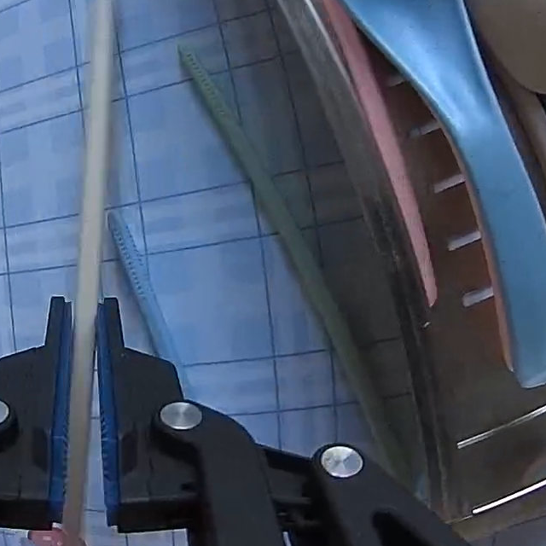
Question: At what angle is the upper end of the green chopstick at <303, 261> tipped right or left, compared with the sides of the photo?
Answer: 27 deg left

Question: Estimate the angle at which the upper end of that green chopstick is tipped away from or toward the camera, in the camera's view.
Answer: 2 deg away from the camera

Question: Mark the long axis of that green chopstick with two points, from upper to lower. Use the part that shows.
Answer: <178, 44> and <403, 486>

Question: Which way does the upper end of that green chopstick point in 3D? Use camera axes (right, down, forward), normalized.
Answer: x=-0.46, y=-0.88, z=0.04

